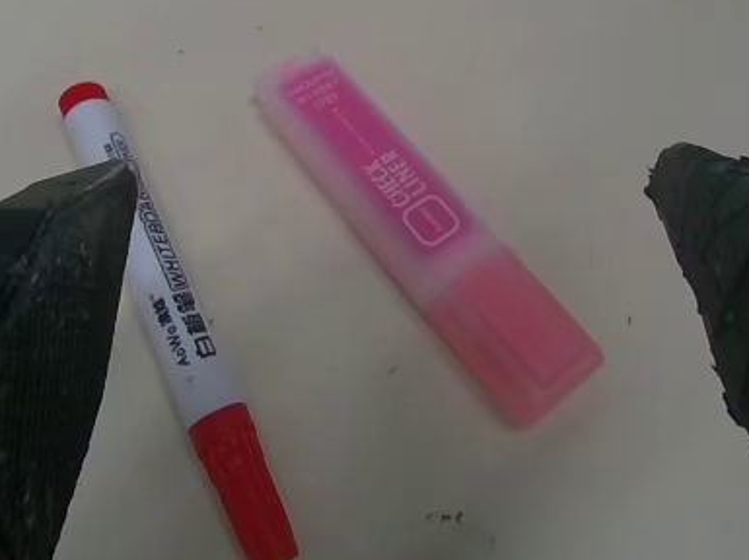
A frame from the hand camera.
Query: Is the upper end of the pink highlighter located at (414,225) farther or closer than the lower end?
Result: farther
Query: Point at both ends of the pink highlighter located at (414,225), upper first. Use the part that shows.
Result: (277,65) and (564,398)
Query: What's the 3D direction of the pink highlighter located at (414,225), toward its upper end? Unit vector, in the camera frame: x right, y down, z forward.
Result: x=-0.61, y=-0.75, z=0.26
